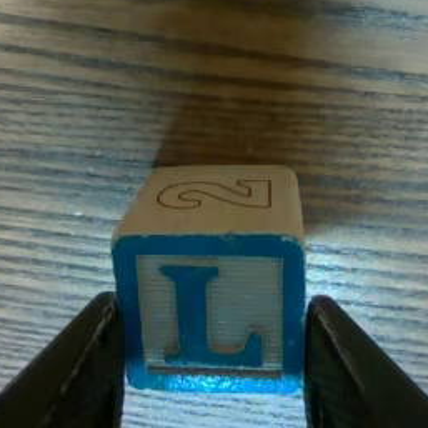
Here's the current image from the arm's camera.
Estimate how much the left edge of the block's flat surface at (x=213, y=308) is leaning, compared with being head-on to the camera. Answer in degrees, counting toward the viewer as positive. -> -7
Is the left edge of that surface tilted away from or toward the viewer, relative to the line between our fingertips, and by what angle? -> 6° away from the viewer.
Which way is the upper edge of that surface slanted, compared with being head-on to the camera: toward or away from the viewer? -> Toward the viewer.
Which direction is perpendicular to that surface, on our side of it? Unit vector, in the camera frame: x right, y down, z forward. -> [-0.11, 0.34, -0.93]
